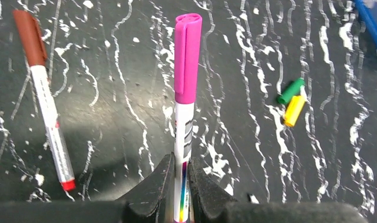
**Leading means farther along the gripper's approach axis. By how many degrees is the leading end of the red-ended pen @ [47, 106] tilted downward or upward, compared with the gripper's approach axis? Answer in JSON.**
{"direction": "up", "degrees": 46}

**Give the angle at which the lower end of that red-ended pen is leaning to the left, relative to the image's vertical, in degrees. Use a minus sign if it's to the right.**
-14

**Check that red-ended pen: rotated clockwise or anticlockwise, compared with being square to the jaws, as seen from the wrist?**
anticlockwise

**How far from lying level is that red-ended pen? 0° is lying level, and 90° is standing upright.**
1 degree

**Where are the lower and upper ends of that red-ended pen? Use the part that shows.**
[69, 190] and [23, 10]

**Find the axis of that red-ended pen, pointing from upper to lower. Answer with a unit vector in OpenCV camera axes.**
(0.19, 0.98, 0.01)

